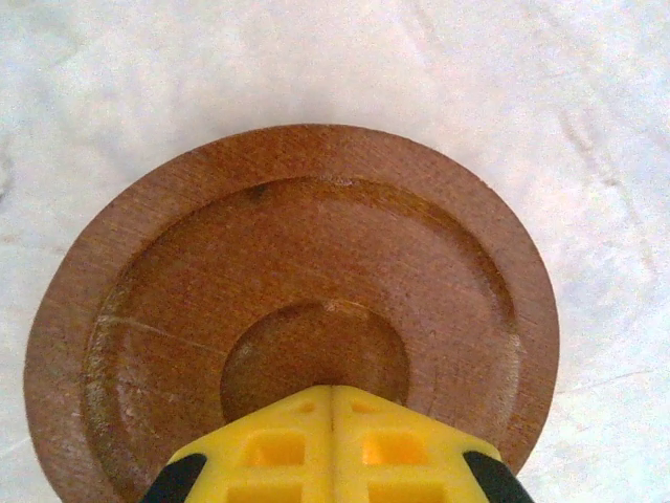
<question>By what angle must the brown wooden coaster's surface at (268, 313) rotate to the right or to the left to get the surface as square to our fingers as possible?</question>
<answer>turn it to the left by 6 deg</answer>
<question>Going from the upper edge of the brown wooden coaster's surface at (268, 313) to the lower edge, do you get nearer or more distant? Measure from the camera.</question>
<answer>more distant</answer>
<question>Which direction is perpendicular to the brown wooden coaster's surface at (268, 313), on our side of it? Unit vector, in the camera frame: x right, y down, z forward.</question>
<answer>(0.12, 0.23, -0.96)</answer>
